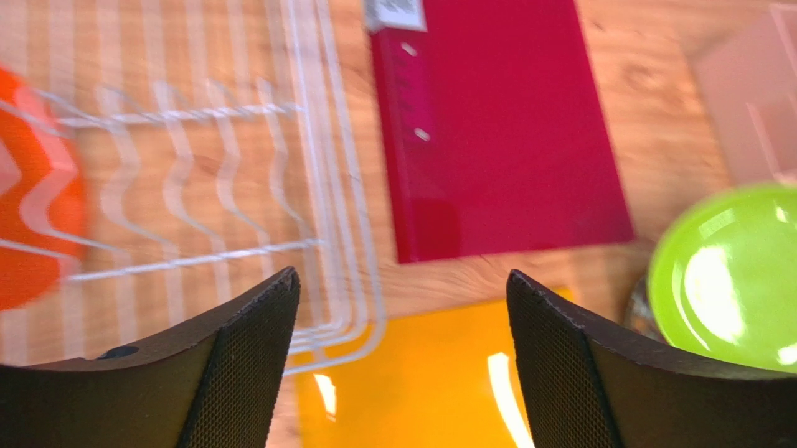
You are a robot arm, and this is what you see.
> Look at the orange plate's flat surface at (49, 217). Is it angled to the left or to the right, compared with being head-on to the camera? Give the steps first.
Normal (right, down, forward): x=0.96, y=-0.28, z=-0.07
Result: right
